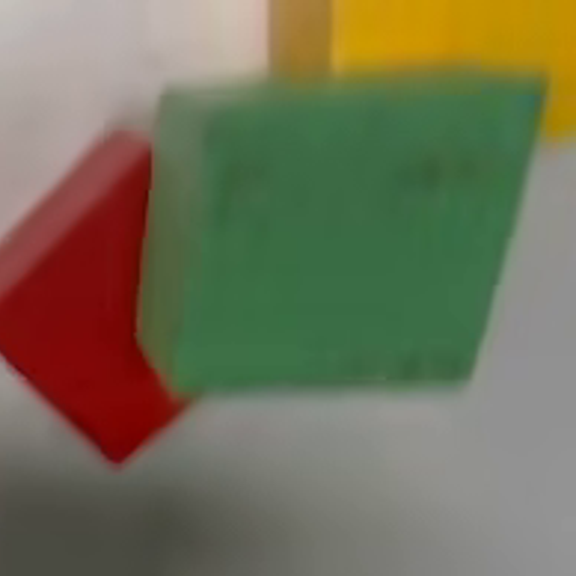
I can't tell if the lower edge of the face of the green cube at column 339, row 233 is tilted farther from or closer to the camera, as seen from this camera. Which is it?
Farther from the camera
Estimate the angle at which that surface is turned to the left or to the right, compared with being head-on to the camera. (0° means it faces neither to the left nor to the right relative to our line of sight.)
To the right by 15°
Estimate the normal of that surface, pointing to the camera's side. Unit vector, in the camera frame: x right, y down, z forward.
[0.22, 0.19, -0.96]
